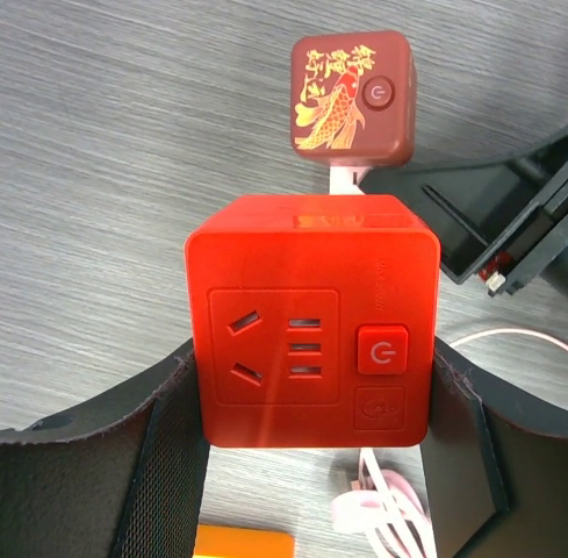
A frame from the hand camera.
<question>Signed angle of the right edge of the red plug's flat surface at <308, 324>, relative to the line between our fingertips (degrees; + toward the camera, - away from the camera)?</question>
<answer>0</answer>
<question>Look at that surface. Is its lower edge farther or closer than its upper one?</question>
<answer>Farther</answer>
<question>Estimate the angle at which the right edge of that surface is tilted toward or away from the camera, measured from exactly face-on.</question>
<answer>2° toward</answer>
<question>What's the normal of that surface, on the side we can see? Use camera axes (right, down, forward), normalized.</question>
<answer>x=-0.09, y=0.27, z=-0.96</answer>
